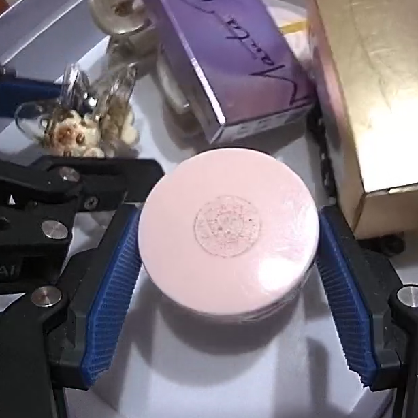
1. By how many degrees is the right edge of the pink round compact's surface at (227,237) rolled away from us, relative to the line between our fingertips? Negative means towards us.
-7
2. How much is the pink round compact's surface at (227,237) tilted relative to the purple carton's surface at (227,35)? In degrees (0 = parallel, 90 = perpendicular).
28 degrees
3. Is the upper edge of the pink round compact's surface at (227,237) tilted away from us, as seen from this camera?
yes
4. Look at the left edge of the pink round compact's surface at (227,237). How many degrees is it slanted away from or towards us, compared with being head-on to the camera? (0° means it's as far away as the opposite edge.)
away by 8 degrees
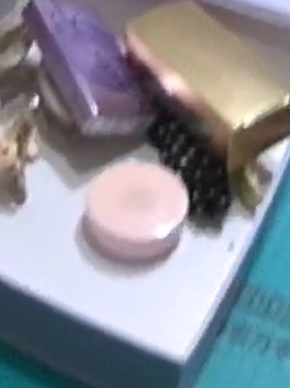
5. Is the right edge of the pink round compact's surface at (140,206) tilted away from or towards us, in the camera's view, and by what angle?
away by 2 degrees
